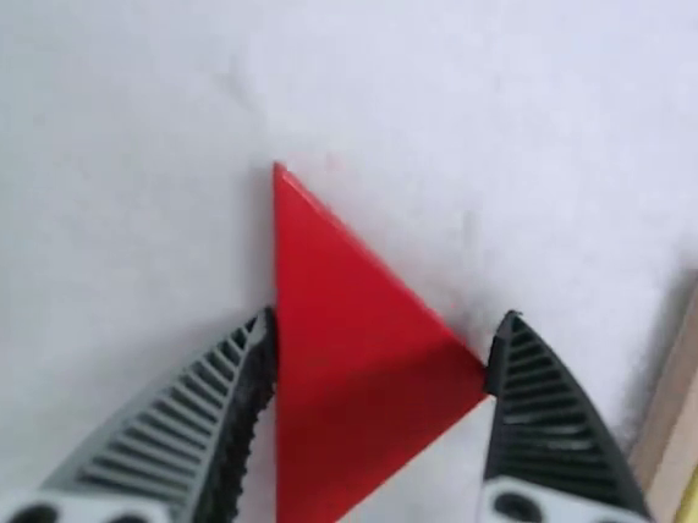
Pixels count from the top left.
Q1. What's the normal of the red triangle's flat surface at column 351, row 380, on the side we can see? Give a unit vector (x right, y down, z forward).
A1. [0.07, 0.34, -0.94]

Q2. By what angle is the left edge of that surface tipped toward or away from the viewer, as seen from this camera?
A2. 5 deg toward the viewer

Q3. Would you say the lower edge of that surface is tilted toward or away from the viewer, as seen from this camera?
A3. away from the viewer

